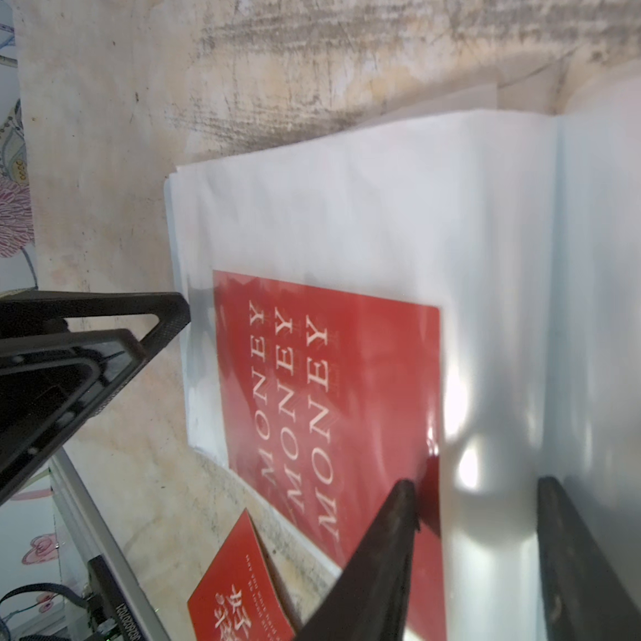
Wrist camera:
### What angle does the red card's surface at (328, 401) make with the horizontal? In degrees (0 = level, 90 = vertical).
2 deg

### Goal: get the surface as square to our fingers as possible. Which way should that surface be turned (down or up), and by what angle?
Turn it 19 deg down

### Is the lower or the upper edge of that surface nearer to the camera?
Upper

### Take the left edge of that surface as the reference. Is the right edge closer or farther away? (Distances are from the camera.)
Closer

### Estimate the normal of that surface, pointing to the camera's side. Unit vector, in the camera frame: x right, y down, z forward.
x=-0.83, y=0.14, z=-0.54

